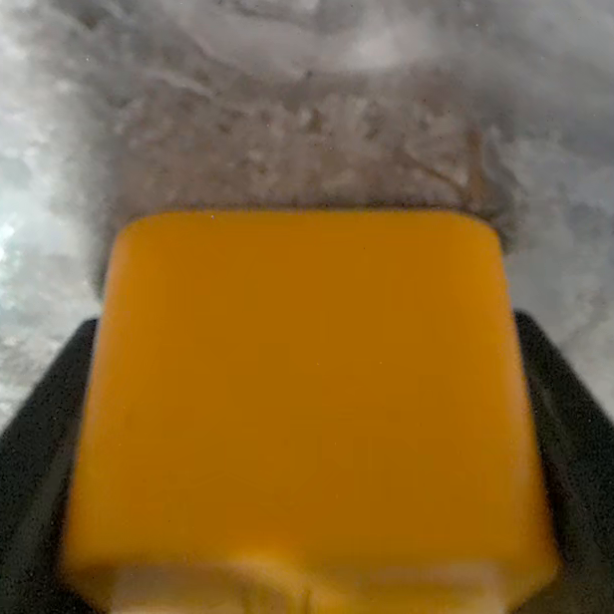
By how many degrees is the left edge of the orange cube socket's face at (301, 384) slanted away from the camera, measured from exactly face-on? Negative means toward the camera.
-1
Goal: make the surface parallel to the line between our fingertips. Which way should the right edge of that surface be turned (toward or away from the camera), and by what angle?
Turn it 2 deg toward the camera
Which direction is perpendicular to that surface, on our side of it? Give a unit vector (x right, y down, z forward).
x=0.03, y=-0.19, z=-0.98
